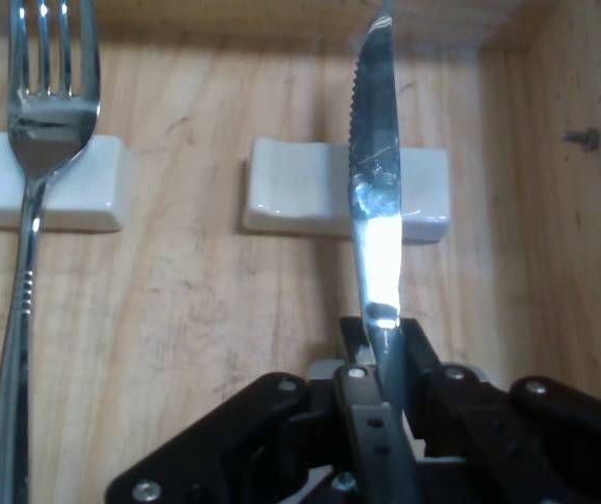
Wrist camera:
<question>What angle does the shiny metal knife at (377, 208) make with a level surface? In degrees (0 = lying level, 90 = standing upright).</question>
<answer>4°</answer>
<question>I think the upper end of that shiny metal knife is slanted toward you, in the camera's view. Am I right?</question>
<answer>No</answer>
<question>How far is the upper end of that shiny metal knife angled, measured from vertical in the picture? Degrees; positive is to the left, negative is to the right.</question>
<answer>2</answer>
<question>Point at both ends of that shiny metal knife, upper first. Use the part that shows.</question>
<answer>(371, 2) and (384, 406)</answer>
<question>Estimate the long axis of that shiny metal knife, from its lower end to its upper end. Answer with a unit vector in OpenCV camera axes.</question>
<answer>[0.01, -0.95, 0.30]</answer>
